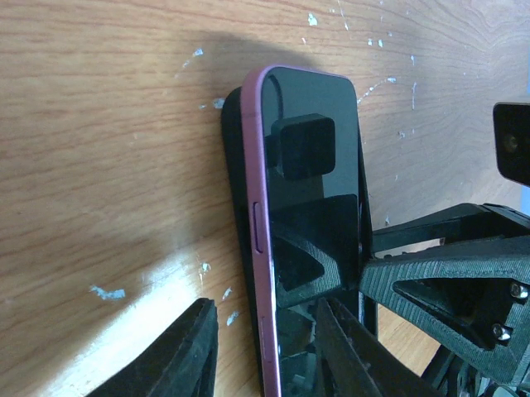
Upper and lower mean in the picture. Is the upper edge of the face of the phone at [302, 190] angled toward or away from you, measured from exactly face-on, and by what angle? toward me by 5 degrees
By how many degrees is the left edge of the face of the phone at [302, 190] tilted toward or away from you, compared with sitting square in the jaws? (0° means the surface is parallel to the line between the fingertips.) toward me by 47 degrees
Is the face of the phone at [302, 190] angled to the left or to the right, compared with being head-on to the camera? to the right
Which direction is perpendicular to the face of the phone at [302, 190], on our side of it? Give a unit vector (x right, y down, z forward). x=0.73, y=0.07, z=-0.68
